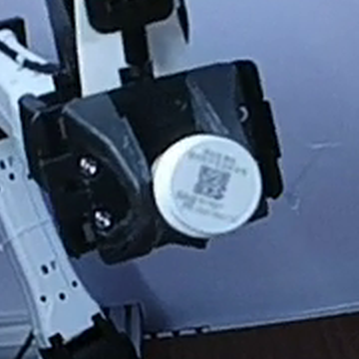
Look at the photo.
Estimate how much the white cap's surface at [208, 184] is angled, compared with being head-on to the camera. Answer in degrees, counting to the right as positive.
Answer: 11
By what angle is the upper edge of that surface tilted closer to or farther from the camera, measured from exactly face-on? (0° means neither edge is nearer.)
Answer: closer to the camera by 5°
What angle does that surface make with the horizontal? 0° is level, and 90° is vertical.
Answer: 68°
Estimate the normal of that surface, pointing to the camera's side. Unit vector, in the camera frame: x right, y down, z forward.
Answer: [0.15, 0.08, -0.99]
